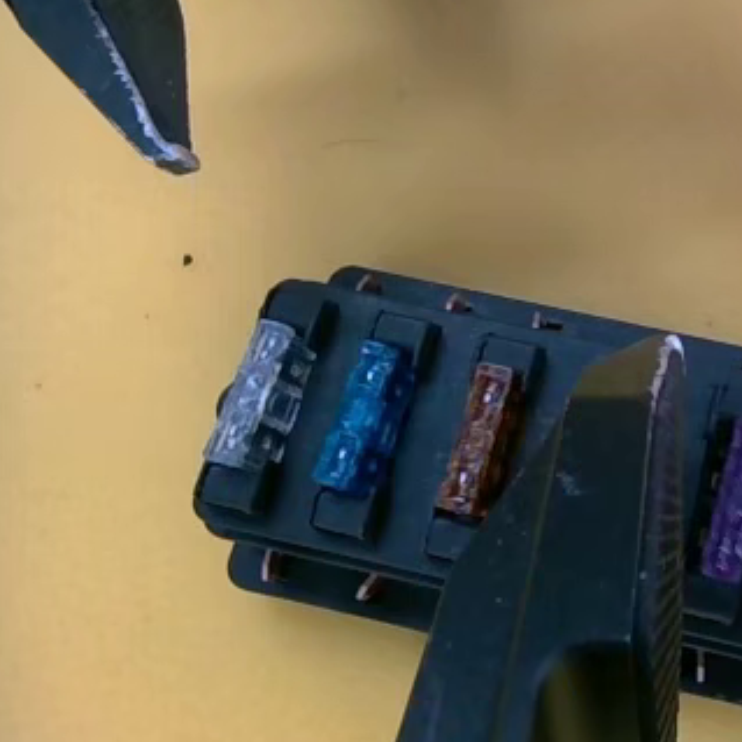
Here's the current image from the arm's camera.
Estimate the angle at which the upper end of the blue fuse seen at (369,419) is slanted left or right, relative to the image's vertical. 20 degrees right
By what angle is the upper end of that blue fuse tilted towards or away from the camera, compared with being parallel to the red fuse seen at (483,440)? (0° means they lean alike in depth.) 0 degrees
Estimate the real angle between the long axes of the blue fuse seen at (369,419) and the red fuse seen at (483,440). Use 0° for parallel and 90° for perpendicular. 3 degrees
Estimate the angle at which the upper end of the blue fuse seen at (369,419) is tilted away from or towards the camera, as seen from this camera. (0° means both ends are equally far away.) 9 degrees away from the camera
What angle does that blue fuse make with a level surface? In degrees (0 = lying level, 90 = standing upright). 5 degrees
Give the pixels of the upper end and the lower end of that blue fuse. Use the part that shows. (395,347) and (342,494)
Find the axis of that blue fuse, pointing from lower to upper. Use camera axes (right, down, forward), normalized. [0.31, -0.93, 0.20]
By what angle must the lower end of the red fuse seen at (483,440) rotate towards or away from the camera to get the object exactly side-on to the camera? turn it 9 degrees away from the camera
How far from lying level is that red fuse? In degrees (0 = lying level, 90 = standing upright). 4 degrees
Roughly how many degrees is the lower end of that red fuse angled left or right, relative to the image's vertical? 14 degrees left
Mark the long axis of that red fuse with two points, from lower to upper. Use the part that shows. (464,518) and (502,366)
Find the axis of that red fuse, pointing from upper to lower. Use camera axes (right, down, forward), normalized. [-0.26, 0.94, -0.20]
